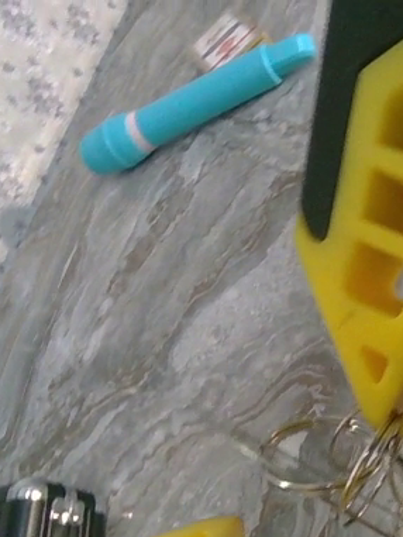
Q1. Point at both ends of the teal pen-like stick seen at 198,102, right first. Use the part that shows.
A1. 313,42 and 85,162

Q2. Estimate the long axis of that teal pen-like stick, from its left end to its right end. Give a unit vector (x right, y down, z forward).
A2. x=0.81, y=-0.33, z=-0.49

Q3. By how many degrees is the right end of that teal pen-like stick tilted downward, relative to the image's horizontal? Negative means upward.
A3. -28

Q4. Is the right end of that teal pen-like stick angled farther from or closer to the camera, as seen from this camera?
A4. Closer

